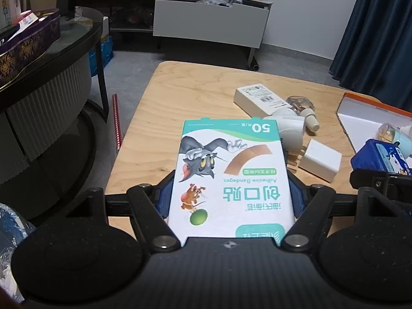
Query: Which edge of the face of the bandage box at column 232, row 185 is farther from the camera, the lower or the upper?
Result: the upper edge
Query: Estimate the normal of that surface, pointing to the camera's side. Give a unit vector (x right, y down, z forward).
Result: x=-0.12, y=-0.59, z=-0.80
